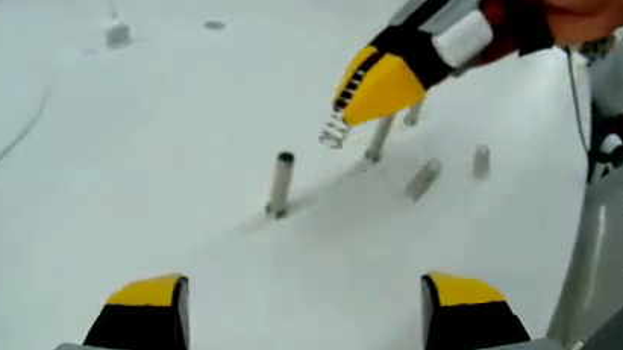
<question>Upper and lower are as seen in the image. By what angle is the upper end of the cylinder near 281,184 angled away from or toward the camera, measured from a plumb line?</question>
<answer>toward by 1 degree</answer>
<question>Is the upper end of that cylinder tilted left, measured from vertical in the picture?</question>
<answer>no</answer>
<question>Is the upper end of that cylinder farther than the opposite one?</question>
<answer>no</answer>
